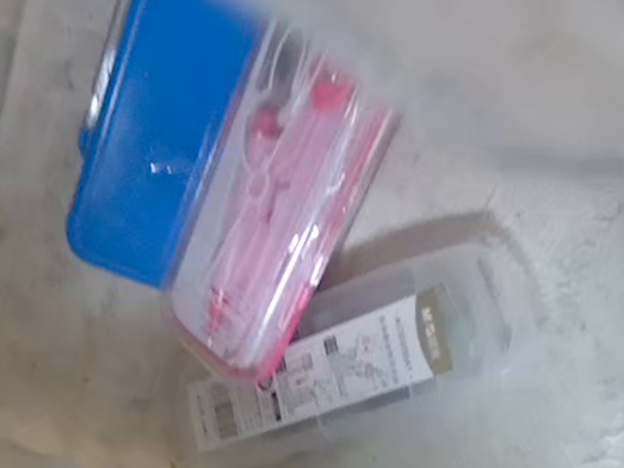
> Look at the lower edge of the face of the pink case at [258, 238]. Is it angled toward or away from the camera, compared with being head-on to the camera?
Away from the camera.
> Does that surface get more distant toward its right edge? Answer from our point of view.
No.
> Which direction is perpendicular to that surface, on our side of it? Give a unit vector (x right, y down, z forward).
x=-0.47, y=0.13, z=-0.87
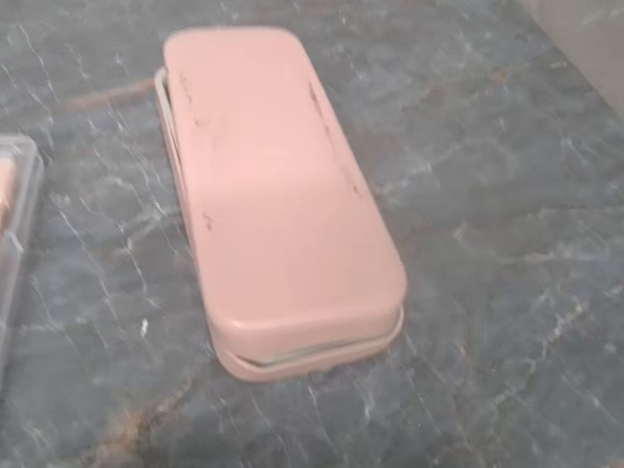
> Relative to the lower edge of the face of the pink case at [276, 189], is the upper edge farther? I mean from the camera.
Yes.
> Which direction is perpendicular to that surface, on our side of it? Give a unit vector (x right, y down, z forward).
x=0.12, y=-0.65, z=-0.75
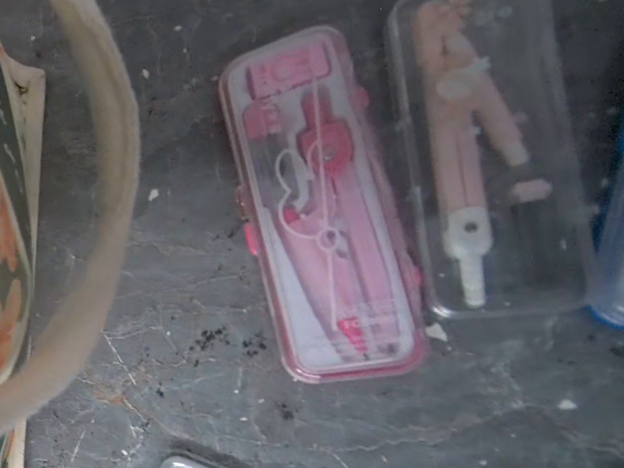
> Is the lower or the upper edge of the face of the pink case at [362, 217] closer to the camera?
The lower edge.
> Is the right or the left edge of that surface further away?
The right edge.
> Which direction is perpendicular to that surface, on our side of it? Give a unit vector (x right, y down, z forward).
x=0.16, y=-0.22, z=-0.96
